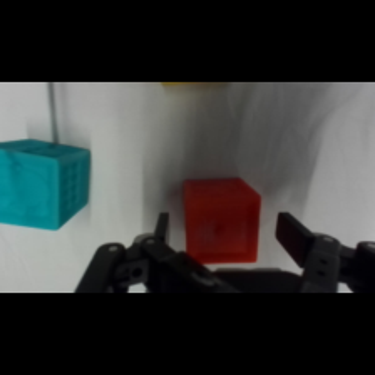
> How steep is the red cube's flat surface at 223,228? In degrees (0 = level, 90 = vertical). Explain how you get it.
Normal (right, down, forward): [0.02, 0.24, -0.97]
Up: [0.01, 0.27, -0.96]
Result: 2 degrees
